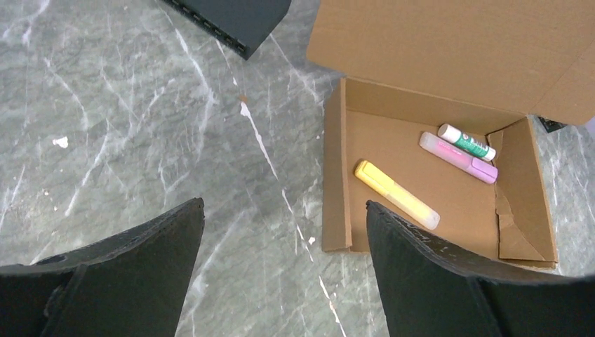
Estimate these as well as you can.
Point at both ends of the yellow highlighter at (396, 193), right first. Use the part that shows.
(437, 225) and (357, 164)
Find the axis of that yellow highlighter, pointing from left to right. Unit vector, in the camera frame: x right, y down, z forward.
[0.80, 0.59, 0.06]
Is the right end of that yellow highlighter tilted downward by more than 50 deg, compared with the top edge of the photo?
No
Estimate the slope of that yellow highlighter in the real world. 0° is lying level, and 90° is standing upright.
2 deg
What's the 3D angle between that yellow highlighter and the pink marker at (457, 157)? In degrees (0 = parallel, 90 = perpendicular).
10 deg
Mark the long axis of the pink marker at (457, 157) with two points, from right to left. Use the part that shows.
(496, 178) and (420, 137)
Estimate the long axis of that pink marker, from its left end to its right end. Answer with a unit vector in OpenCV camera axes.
[0.89, 0.44, 0.10]
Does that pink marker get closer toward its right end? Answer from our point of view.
No
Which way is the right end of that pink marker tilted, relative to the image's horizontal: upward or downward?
Down
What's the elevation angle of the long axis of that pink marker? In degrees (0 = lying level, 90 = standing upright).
4 deg
